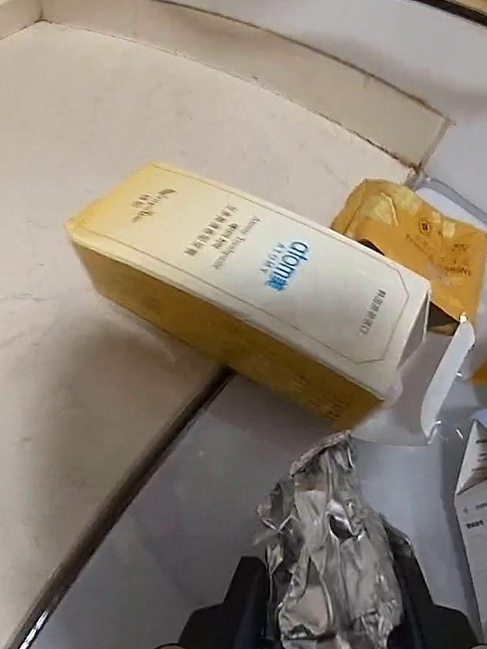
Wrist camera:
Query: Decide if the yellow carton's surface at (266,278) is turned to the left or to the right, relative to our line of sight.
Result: to the right
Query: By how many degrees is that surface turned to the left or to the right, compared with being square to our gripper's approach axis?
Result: 20° to the right
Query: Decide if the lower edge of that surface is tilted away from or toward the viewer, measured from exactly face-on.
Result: toward the viewer
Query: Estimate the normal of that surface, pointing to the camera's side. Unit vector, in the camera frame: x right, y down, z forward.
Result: [0.13, -0.49, -0.86]
